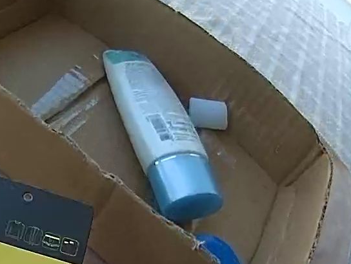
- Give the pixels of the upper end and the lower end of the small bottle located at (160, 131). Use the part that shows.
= (115, 46) and (198, 219)
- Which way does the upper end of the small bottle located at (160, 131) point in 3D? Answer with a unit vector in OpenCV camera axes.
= x=-0.37, y=-0.72, z=0.59
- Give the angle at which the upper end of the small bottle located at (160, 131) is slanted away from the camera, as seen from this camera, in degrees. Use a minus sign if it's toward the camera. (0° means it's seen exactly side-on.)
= 40
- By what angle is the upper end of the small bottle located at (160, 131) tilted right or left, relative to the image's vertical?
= Left by 26 degrees
